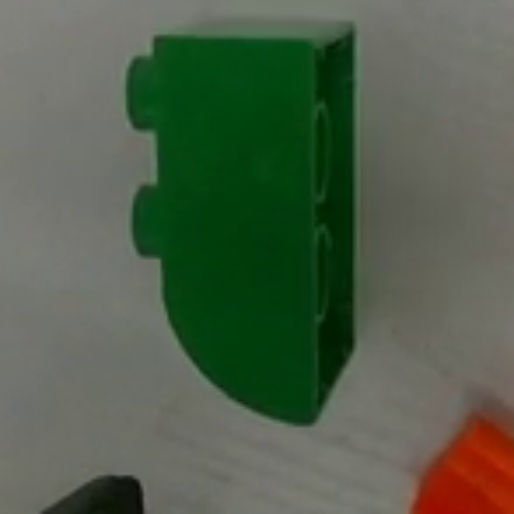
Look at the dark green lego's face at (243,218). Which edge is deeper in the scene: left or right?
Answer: Left
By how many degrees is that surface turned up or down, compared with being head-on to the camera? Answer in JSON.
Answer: {"direction": "down", "degrees": 12}
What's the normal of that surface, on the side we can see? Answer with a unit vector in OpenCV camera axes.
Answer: [-0.26, 0.22, -0.94]
